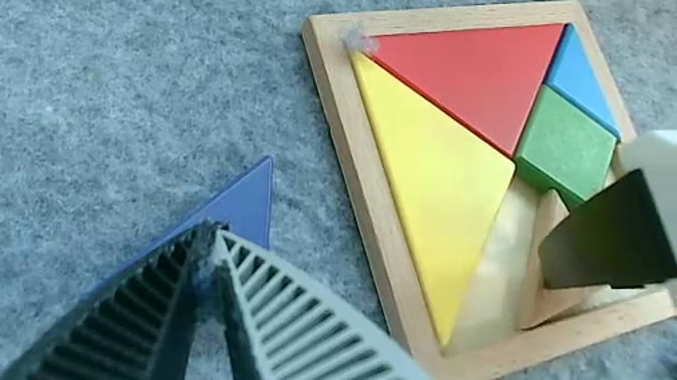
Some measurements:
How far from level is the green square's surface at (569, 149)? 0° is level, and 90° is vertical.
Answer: 3 degrees.
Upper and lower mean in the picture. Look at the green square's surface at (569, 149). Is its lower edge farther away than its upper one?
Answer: No.
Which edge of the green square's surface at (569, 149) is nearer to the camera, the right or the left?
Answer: Left.
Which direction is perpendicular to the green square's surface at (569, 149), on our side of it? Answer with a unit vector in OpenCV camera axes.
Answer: (0.41, -0.34, -0.84)
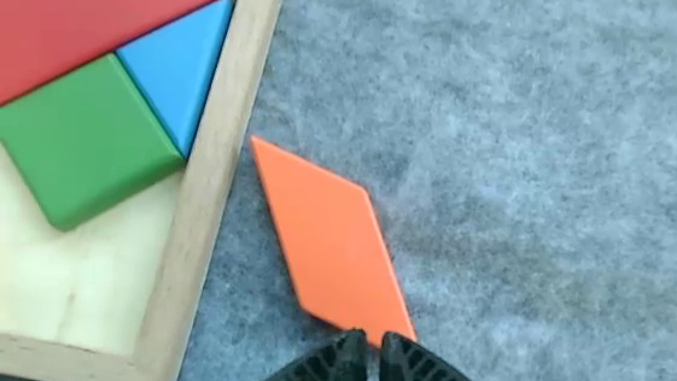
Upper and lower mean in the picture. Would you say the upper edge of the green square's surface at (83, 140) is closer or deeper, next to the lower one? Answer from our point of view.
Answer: Deeper.
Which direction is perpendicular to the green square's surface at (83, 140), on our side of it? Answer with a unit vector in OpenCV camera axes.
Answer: (-0.03, -0.31, -0.95)
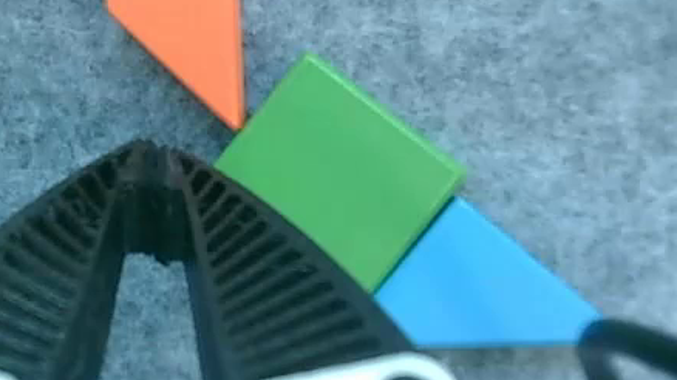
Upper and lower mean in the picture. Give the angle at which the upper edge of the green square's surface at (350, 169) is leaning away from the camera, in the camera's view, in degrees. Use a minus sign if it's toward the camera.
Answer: -6
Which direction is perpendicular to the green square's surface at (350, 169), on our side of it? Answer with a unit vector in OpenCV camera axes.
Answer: (-0.01, 0.13, -0.99)
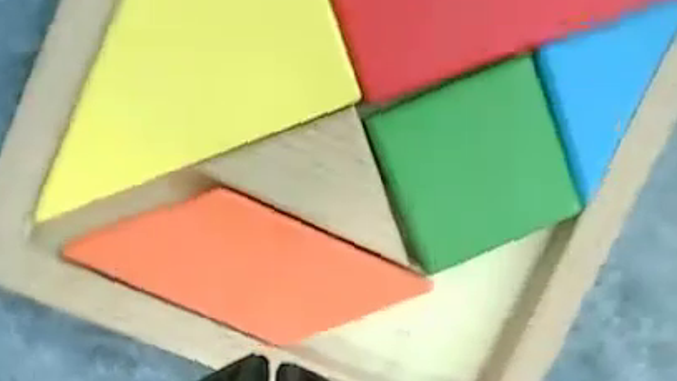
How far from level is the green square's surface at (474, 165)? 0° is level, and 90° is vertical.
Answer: 1 degree.
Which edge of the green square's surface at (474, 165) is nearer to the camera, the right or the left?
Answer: Left.
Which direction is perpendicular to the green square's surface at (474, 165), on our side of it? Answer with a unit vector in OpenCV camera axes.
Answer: (0.15, 0.12, -0.98)
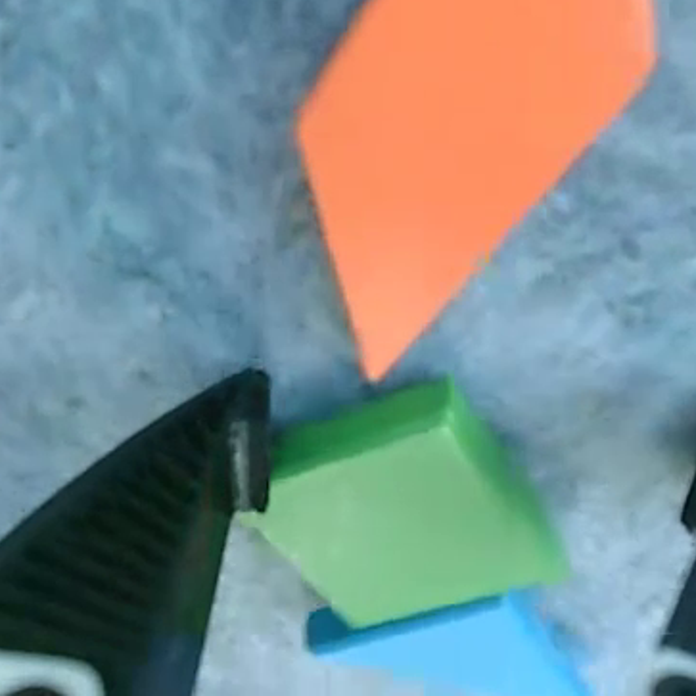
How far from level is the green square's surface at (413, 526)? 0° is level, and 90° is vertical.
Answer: 2 degrees.
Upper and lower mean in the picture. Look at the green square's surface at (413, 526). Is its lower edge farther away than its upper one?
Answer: Yes.
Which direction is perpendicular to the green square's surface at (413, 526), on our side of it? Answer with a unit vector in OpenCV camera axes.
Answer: (-0.13, 0.69, -0.72)
